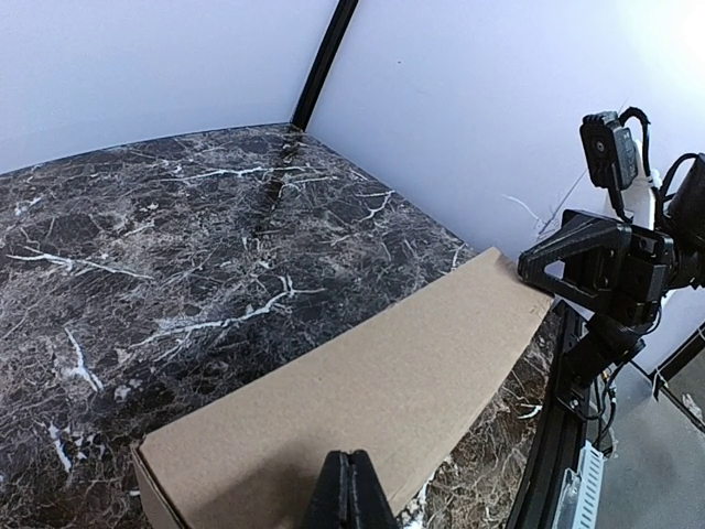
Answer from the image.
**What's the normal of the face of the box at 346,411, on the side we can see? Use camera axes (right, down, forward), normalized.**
x=0.33, y=-0.77, z=-0.55

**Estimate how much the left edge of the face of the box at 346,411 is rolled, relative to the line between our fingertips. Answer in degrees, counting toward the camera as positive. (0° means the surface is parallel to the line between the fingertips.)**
20

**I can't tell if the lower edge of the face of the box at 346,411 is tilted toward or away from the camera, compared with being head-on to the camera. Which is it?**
toward

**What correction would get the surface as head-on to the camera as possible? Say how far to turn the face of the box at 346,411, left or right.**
turn it 22° left

